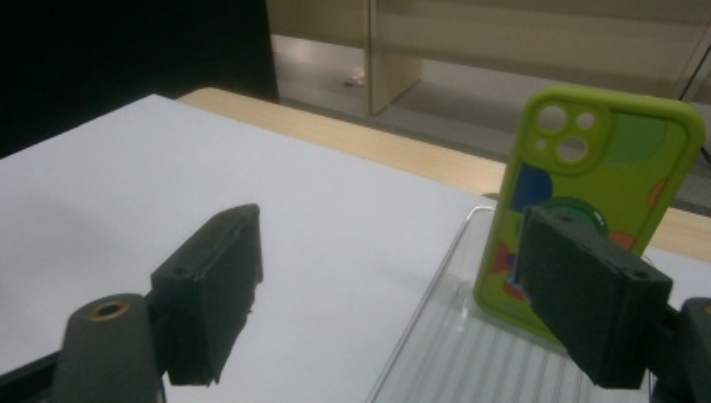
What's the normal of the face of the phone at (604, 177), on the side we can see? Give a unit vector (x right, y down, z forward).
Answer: [-0.49, 0.42, -0.77]
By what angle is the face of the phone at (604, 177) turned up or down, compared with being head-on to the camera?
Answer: Down by 21°
